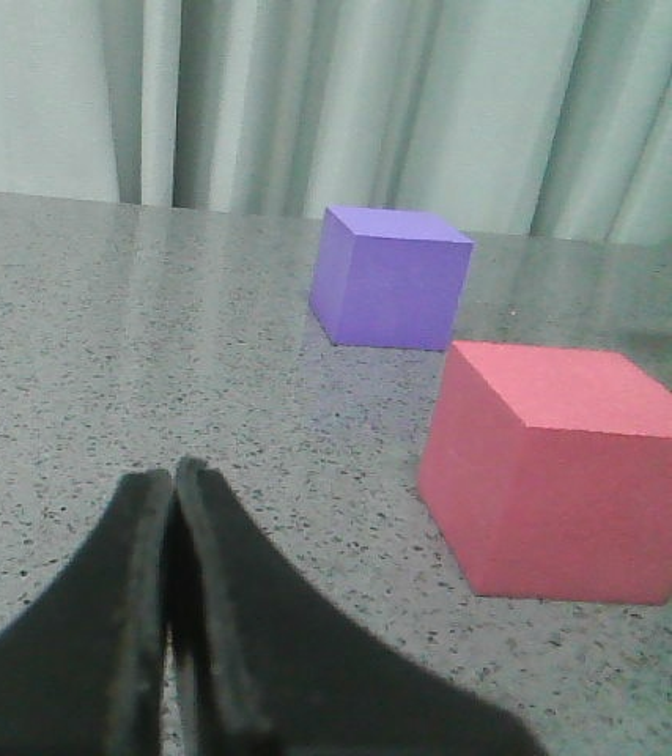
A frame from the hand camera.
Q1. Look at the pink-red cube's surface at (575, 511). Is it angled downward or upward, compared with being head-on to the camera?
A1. downward

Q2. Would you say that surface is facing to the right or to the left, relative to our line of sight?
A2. to the right

